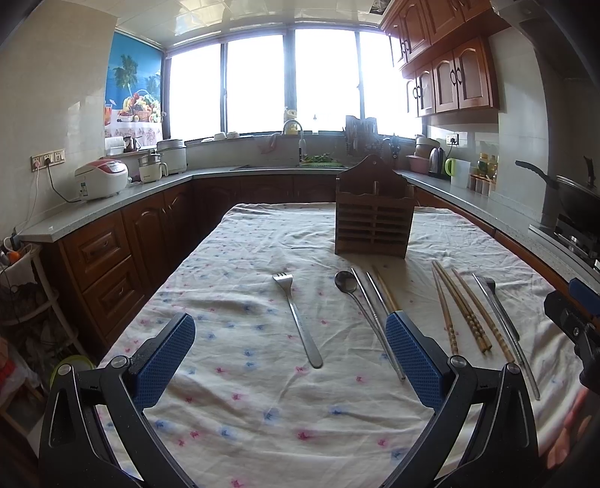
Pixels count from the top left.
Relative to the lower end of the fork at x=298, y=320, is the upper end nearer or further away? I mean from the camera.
further away
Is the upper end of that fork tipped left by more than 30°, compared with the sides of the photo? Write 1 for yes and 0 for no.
0
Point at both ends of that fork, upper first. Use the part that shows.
x=280, y=272 and x=317, y=368
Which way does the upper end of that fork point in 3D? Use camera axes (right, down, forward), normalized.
x=-0.27, y=-0.43, z=0.86
